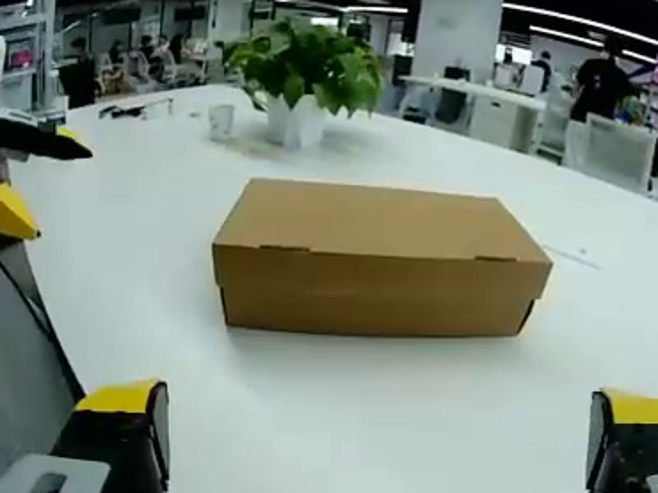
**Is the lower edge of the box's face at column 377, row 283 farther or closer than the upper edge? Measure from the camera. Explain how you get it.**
Normal (right, down, forward): (-0.03, 0.53, -0.85)
Result: farther

